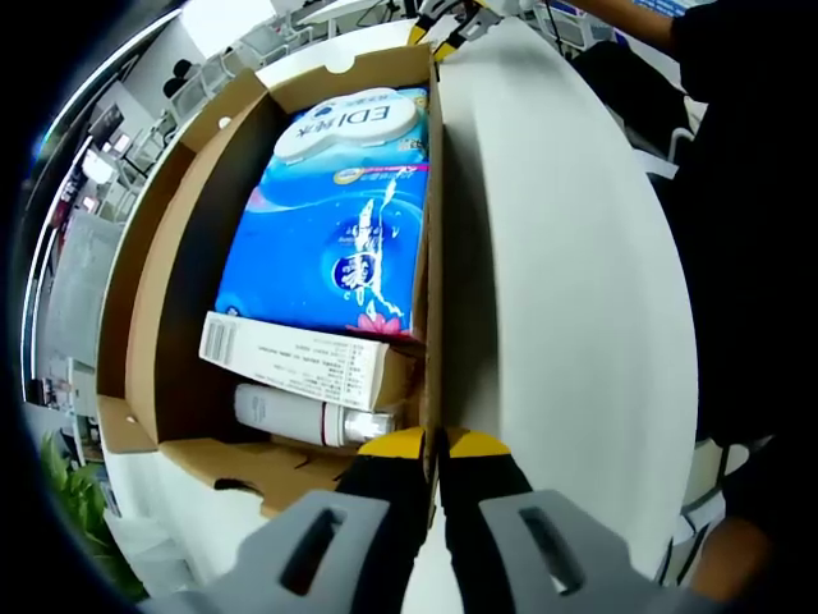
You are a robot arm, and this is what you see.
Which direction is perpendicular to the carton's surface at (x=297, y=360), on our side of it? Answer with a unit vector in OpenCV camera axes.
[-0.20, -0.26, -0.95]
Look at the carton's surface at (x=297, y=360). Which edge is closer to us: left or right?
Right.
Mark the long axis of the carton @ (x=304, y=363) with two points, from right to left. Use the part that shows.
(x=411, y=384) and (x=202, y=332)
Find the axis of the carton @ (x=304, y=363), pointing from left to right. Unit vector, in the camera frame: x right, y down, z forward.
[0.97, 0.11, -0.22]
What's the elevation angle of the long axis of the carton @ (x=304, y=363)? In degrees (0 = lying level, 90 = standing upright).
1°.
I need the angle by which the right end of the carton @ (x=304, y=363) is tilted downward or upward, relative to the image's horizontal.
Down by 14°.
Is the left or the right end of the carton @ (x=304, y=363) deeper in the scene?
Left.
